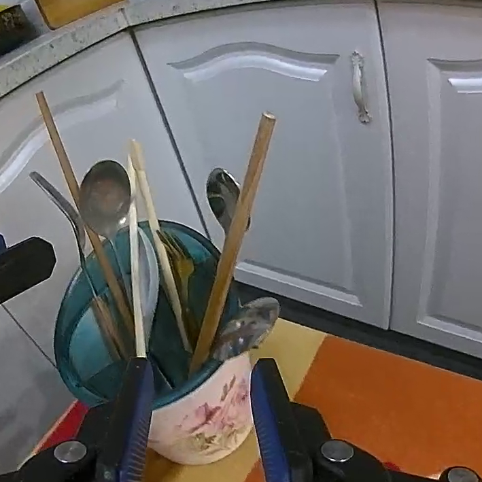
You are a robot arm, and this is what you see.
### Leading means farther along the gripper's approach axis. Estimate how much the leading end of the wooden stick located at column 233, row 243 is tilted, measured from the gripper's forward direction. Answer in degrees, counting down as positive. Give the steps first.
Ends: lower column 195, row 373; upper column 270, row 113
Axis, upper to lower (right, down, forward): [-0.24, 0.79, 0.57]
Fingers: [-0.11, -0.20, 0.97]
Result: 65

